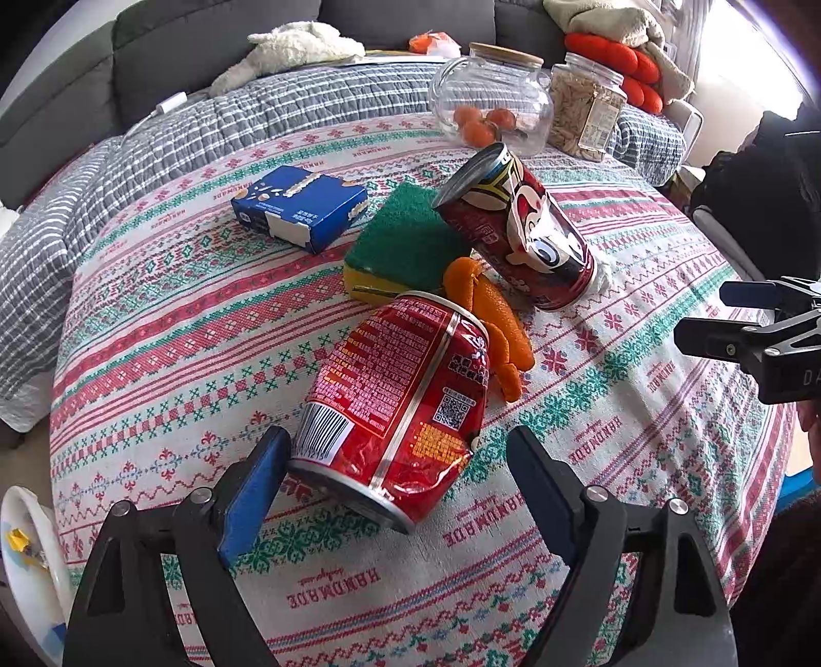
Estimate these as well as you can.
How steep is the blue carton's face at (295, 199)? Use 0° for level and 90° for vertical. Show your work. Normal (right, down, forward): x=0.06, y=-0.55, z=-0.83
Up: x=0.05, y=-0.55, z=-0.83
Result: 1°.
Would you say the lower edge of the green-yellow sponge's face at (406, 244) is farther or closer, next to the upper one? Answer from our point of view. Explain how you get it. Normal (right, down, forward): x=0.05, y=-0.52, z=-0.85
Result: Closer.
